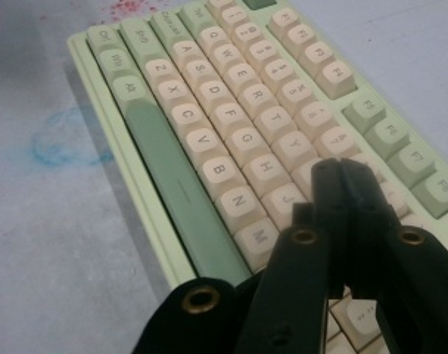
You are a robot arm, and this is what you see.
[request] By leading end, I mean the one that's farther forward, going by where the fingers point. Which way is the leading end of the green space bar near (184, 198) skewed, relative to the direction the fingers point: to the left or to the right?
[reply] to the left
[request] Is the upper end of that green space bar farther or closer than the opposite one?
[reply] farther
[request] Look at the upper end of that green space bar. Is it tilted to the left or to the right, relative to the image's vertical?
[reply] to the left
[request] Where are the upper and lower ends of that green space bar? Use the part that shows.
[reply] (135, 102) and (231, 287)
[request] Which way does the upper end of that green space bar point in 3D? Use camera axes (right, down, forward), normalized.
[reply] [-0.43, -0.74, 0.52]
